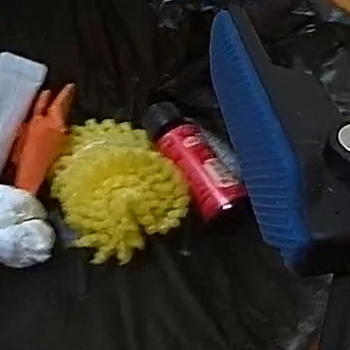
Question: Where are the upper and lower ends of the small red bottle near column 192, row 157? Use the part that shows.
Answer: column 154, row 103 and column 231, row 210

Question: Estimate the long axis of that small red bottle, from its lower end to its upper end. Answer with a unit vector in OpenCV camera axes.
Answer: (-0.48, -0.73, 0.48)

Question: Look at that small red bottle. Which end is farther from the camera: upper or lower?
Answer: the upper end

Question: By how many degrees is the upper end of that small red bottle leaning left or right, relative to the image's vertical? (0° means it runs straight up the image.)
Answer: left by 36°

